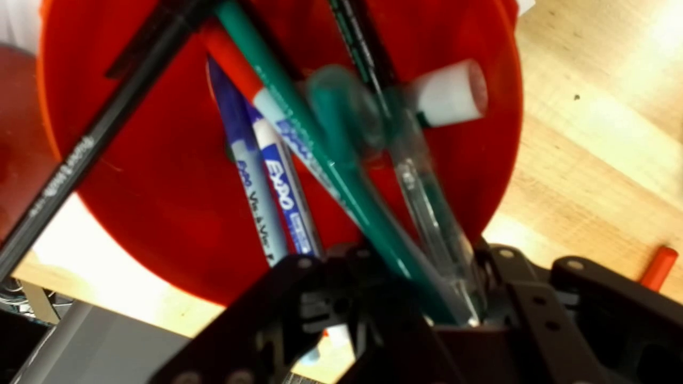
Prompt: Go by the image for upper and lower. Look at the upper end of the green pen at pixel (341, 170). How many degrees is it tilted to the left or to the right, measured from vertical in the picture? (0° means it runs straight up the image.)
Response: to the left by 36 degrees

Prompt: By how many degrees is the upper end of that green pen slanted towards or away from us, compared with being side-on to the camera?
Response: towards us by 2 degrees

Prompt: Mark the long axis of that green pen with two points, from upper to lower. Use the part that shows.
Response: (220, 4) and (457, 328)

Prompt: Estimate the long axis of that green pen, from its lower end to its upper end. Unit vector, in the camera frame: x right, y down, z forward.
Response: (-0.59, -0.81, -0.07)

